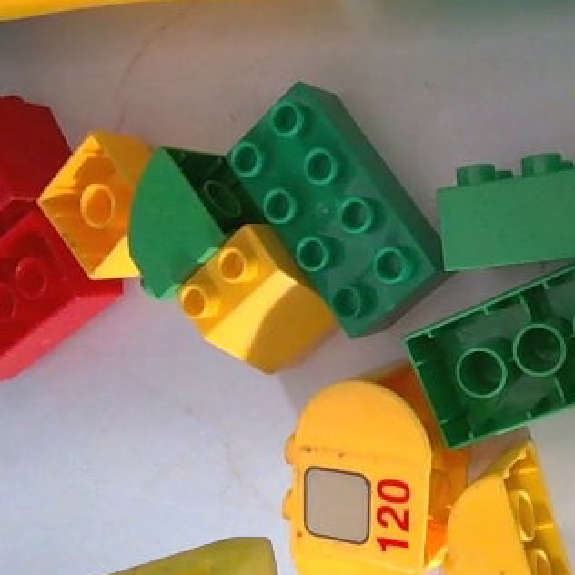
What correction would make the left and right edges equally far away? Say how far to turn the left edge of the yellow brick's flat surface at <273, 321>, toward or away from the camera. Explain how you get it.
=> Normal (right, down, forward): [0.03, 0.63, -0.78]
Result: Turn it 1° away from the camera.
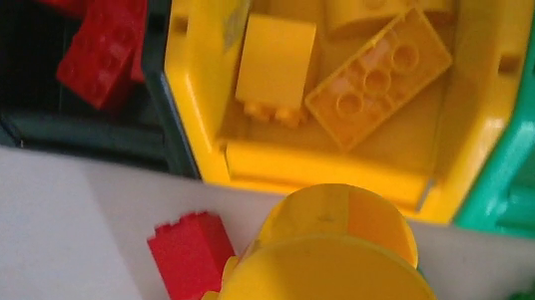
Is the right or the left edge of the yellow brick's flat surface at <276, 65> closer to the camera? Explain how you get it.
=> Normal (right, down, forward): [-0.20, -0.11, -0.97]
Result: Right.
